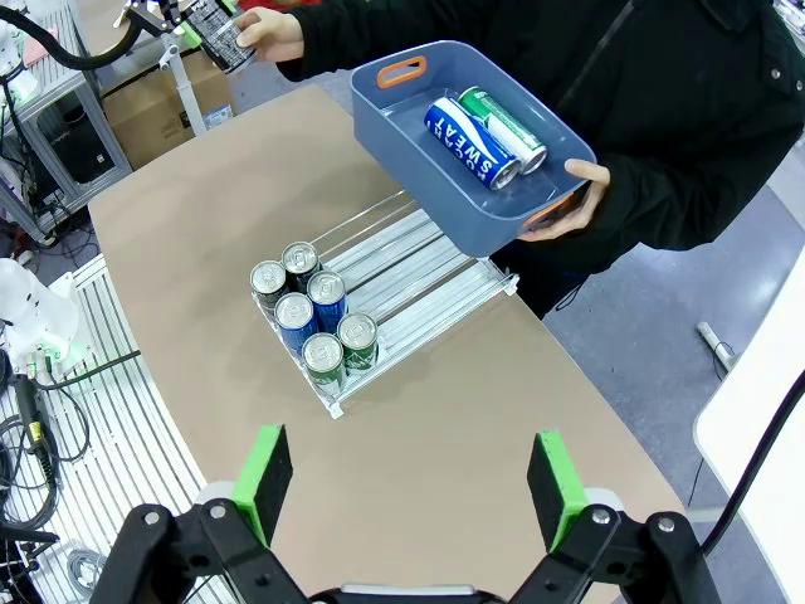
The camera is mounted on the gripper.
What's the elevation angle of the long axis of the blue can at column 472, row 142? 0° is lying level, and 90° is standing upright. 5°
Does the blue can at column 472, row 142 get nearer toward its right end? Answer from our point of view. Yes
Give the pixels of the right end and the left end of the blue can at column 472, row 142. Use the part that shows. column 510, row 181 and column 433, row 105
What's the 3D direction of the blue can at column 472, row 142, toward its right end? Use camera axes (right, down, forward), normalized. x=0.62, y=0.76, z=-0.21
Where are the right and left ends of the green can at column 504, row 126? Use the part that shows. column 541, row 163 and column 465, row 90
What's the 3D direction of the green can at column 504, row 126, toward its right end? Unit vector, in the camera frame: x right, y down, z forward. x=0.58, y=0.77, z=-0.27
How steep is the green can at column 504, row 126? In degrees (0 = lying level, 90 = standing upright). 2°
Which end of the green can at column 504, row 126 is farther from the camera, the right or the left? Left
